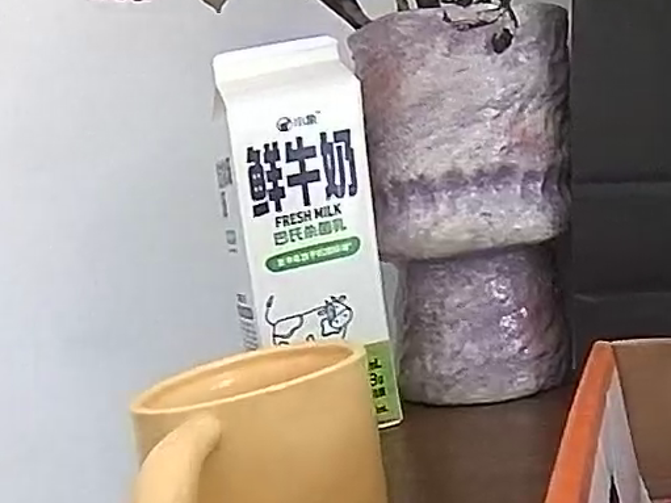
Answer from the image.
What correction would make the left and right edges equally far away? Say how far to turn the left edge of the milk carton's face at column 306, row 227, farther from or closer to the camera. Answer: turn it 12° farther from the camera
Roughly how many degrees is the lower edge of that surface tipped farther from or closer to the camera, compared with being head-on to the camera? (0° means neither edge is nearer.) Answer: 1° closer to the camera
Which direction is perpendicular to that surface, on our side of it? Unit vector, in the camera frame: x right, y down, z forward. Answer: x=0.24, y=0.01, z=-0.97
